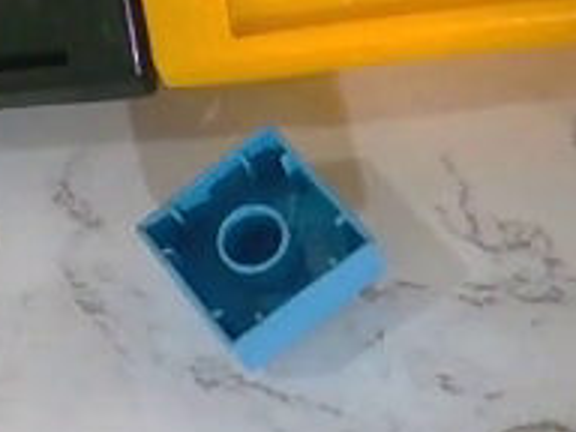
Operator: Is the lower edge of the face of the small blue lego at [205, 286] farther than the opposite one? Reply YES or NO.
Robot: NO
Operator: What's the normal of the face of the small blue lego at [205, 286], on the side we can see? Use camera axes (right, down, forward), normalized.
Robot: (-0.21, -0.44, -0.87)
